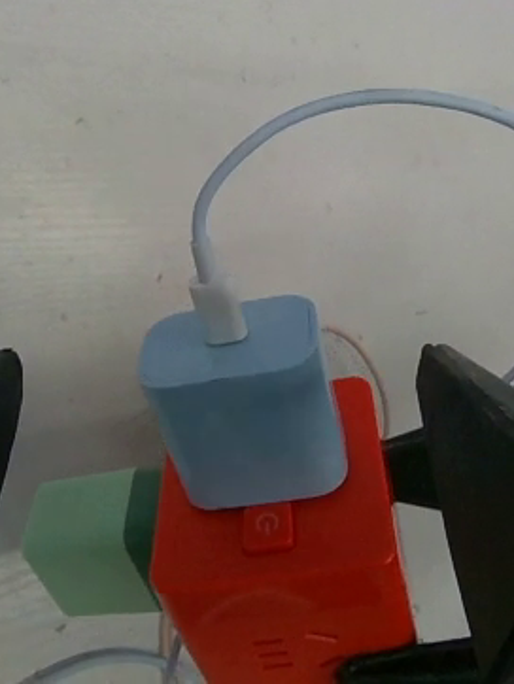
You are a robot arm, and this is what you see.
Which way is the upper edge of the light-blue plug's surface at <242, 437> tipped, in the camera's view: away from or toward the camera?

Toward the camera

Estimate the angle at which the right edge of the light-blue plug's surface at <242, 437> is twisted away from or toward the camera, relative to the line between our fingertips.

0 degrees

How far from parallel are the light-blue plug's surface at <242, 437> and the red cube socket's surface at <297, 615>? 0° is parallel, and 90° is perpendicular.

2 degrees

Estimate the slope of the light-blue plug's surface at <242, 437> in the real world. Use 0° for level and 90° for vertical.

52 degrees

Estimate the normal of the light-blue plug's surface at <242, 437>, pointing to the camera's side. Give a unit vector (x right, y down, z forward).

x=0.01, y=0.64, z=-0.77

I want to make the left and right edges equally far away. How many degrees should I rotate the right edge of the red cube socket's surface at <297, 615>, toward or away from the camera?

Turn it 3 degrees toward the camera

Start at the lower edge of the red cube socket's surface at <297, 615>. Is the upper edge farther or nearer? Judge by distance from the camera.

Nearer

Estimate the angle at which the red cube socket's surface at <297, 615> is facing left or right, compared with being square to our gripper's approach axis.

1 degree left

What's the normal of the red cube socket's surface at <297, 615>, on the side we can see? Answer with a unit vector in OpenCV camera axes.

x=-0.01, y=0.66, z=-0.75

